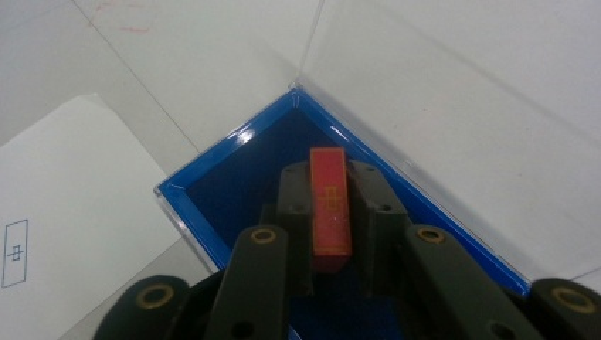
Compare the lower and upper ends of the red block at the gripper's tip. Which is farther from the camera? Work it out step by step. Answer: Ends: lower x=335, y=272; upper x=326, y=147
Axis, upper to lower (right, down, forward): (0.02, 0.87, -0.50)
Result: Upper.
